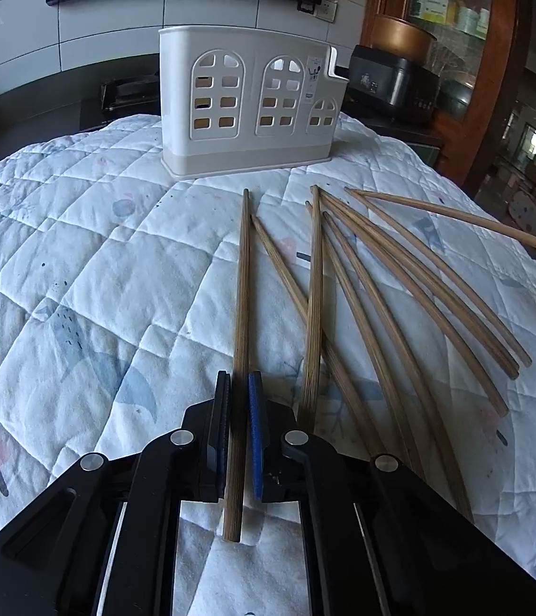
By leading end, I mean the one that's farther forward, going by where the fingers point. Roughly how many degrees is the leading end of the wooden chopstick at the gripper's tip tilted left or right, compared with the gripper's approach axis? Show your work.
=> Ends: upper (x=247, y=188); lower (x=233, y=541)
Axis, lower to upper (right, down, forward): x=-0.02, y=-0.79, z=0.61
Fingers: x=-0.10, y=-0.27, z=0.96
Result: 3 degrees right
